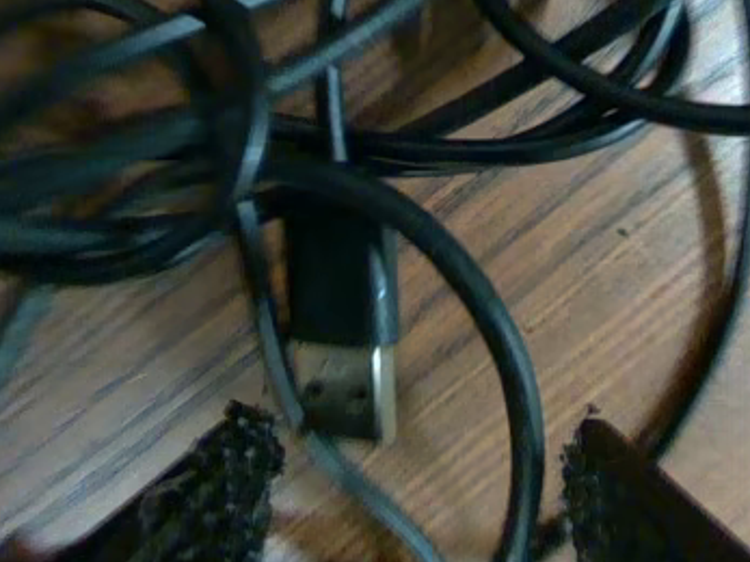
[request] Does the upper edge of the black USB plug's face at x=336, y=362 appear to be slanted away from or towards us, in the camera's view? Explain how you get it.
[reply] Normal (right, down, forward): [-0.26, 0.38, -0.89]
Result: Towards us
